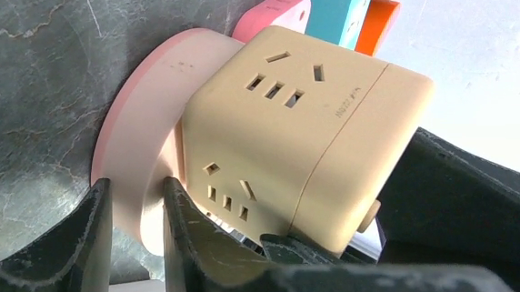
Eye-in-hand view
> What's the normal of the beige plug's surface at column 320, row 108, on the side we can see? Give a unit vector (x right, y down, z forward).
[0.04, -0.57, -0.82]
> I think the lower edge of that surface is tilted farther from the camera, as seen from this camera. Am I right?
no
